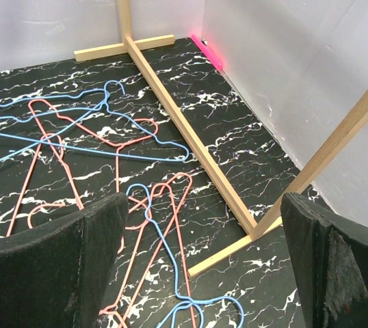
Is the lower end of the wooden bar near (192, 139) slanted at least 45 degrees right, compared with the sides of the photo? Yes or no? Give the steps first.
Ends: lower (253, 230); upper (125, 37)
Result: No.
